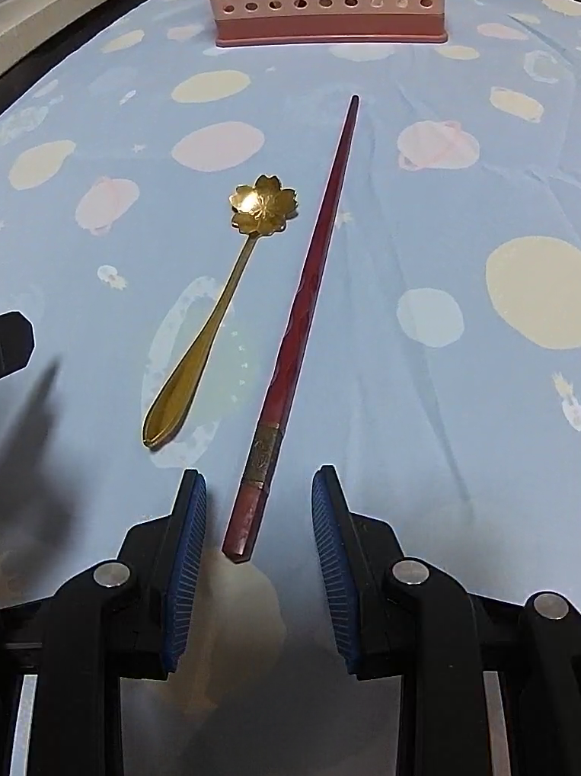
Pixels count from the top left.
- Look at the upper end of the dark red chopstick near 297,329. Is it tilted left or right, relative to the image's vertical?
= right
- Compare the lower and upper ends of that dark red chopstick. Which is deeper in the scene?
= upper
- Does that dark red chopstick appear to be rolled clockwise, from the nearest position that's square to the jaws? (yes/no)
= yes
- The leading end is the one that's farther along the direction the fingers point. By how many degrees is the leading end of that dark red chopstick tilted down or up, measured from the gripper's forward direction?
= up by 46°
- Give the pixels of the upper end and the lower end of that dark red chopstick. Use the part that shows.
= 356,96 and 233,561
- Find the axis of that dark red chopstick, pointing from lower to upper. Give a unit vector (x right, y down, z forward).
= [0.22, -0.86, 0.46]
